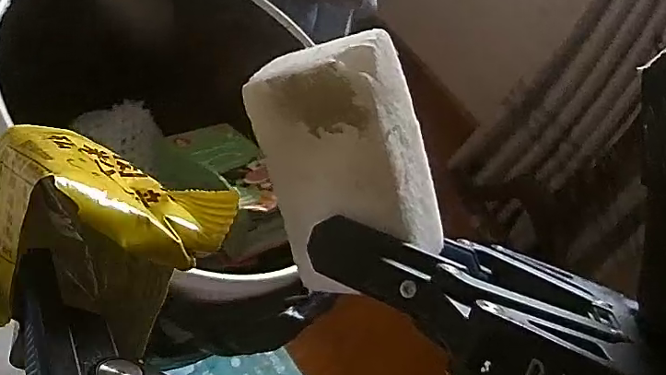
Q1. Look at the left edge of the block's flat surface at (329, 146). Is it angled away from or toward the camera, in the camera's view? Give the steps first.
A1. Normal (right, down, forward): x=-0.22, y=0.45, z=-0.86
Result: Away

